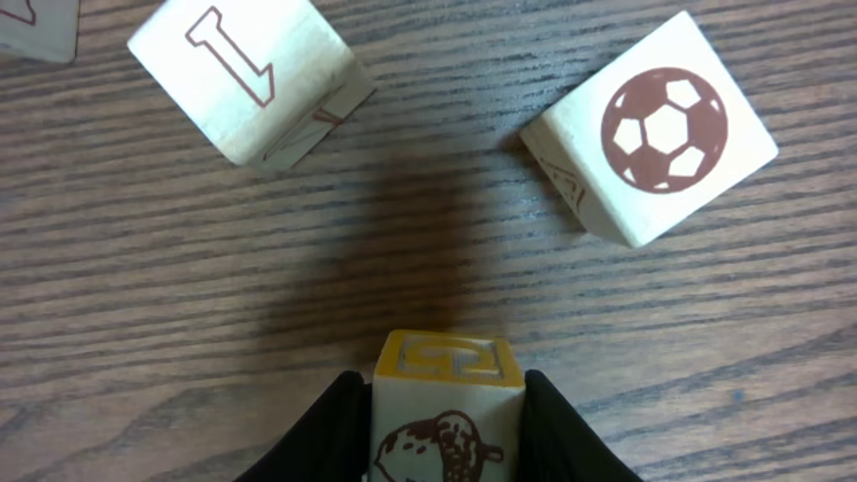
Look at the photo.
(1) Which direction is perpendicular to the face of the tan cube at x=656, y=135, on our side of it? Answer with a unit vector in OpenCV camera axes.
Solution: [-0.06, 0.16, -0.98]
